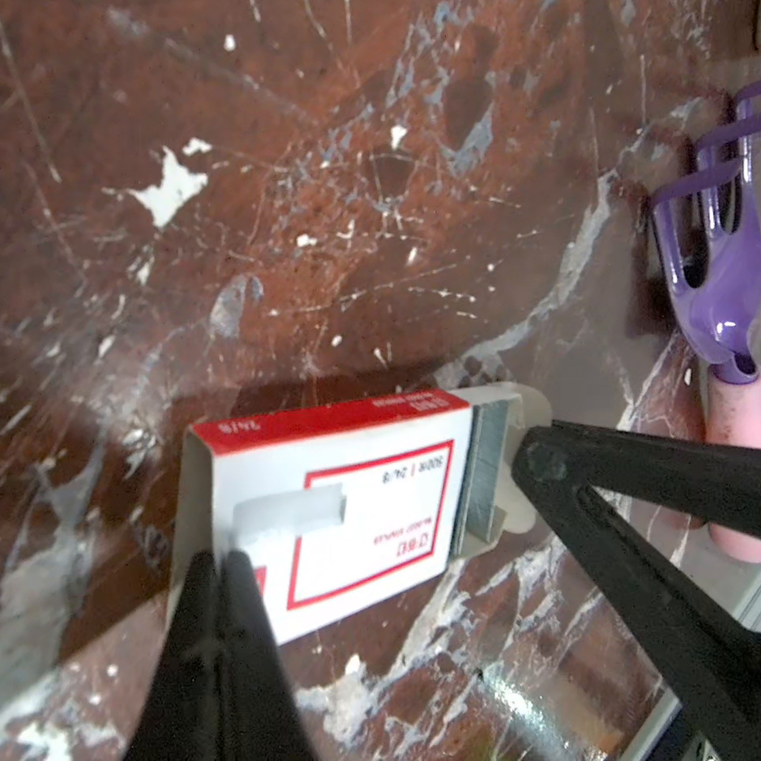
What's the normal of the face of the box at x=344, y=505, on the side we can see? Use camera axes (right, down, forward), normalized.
[0.69, 0.33, -0.64]
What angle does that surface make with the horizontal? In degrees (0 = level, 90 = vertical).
3 degrees
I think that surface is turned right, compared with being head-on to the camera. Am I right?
yes
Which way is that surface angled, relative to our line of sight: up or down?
down
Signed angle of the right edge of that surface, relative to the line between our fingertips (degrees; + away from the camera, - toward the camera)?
28
